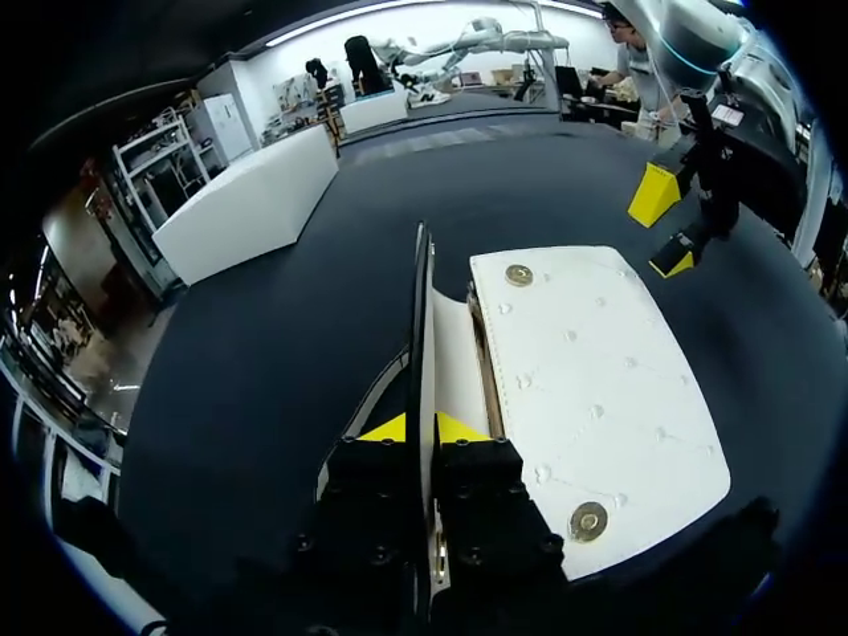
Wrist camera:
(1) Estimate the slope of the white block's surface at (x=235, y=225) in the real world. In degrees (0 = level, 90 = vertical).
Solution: 88°
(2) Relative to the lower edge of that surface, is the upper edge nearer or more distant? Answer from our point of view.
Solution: nearer
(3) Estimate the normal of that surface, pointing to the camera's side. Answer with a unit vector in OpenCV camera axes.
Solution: [0.08, 0.72, -0.69]
